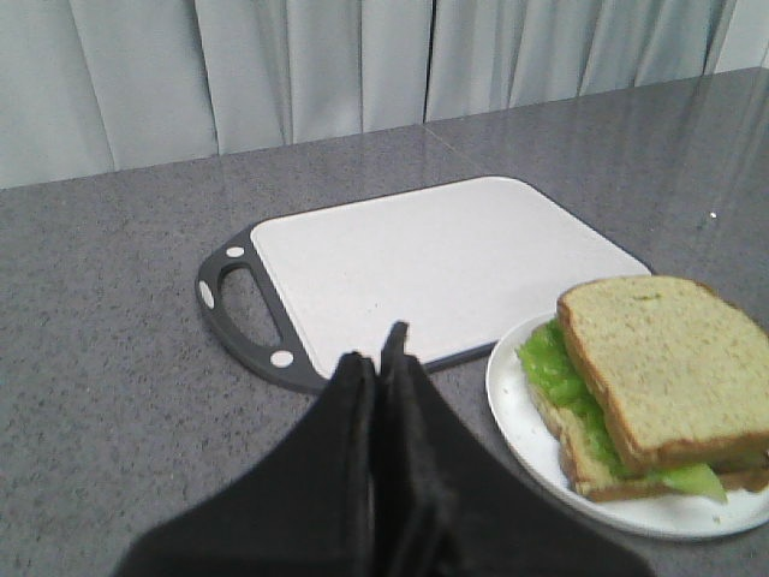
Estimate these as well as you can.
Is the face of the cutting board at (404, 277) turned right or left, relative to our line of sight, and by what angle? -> right by 3 deg
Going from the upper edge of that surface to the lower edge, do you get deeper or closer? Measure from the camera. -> closer
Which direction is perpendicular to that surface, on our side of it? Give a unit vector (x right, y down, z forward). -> x=0.01, y=-0.80, z=-0.60
